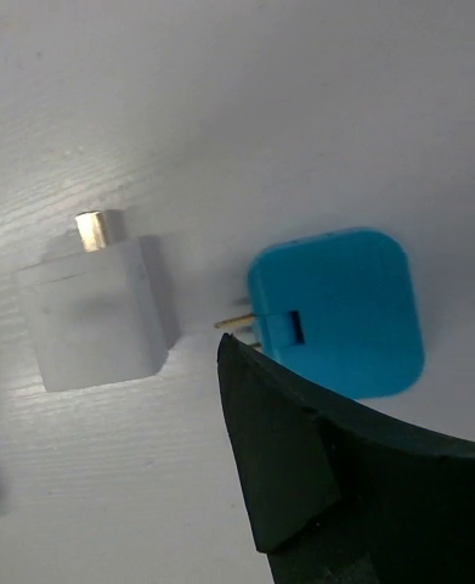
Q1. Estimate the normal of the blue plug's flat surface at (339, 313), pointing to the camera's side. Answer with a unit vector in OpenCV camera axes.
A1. [-0.04, 0.19, -0.98]

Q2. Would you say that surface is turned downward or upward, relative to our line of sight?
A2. downward

